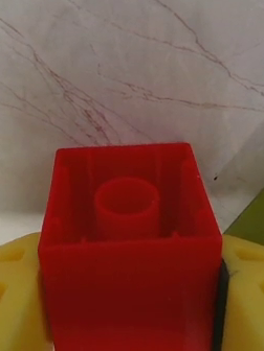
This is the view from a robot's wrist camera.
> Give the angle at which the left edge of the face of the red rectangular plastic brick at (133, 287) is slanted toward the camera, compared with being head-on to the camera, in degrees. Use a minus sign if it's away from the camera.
5
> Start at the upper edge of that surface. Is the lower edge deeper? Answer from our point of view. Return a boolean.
True
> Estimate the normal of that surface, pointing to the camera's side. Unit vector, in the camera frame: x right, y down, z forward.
[0.06, 0.53, -0.85]
